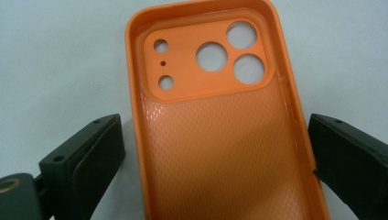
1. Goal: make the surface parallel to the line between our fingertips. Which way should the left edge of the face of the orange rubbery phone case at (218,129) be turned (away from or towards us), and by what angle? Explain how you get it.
Normal (right, down, forward): x=0.01, y=-0.20, z=-0.98
Line between the fingertips: x=1.00, y=0.01, z=0.00
Result: Turn it away from us by 1 deg.
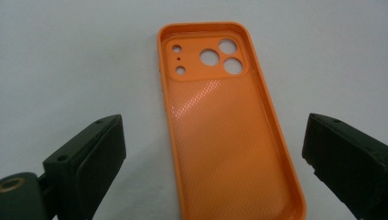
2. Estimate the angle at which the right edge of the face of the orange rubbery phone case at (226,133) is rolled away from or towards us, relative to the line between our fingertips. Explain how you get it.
Normal (right, down, forward): x=0.14, y=-0.37, z=-0.92
Line between the fingertips: x=1.00, y=0.01, z=0.00
Result: Away by 8 deg.
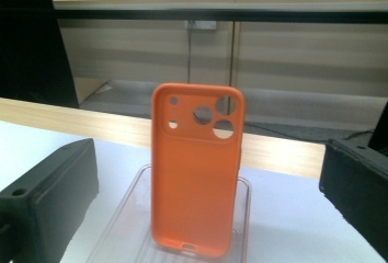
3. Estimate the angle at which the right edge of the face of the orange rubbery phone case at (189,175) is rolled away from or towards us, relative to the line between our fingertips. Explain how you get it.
Normal (right, down, forward): x=-0.22, y=0.21, z=-0.95
Line between the fingertips: x=1.00, y=0.01, z=0.04
Result: Towards by 14 deg.
